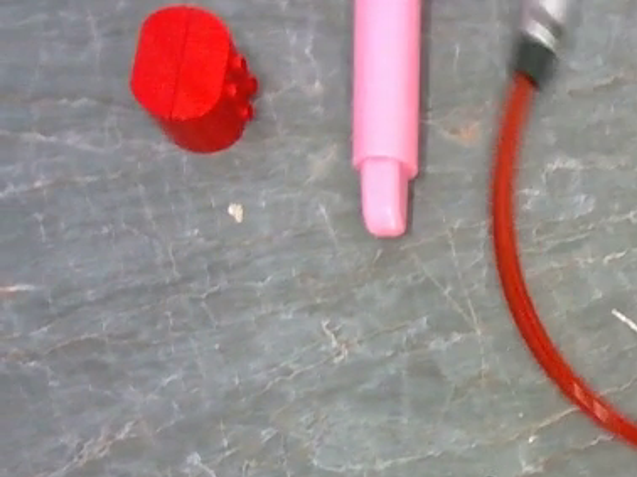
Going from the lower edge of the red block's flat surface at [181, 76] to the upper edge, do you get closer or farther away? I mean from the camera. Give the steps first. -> Normal (right, down, forward): x=-0.22, y=-0.38, z=-0.90
Result: Farther away.
